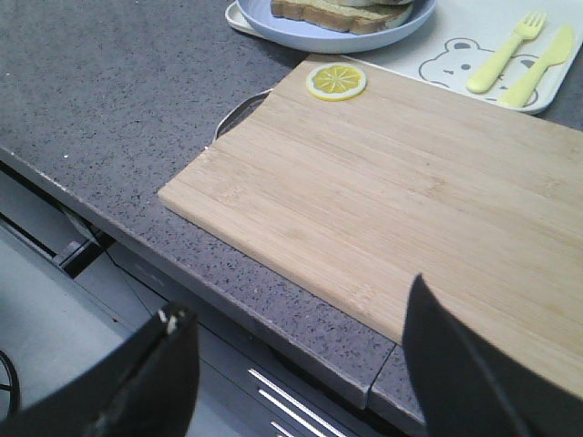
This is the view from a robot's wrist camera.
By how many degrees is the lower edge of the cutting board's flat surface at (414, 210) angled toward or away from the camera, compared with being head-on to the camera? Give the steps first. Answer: Normal (right, down, forward): [-0.07, -0.61, -0.79]
Result: 39° toward
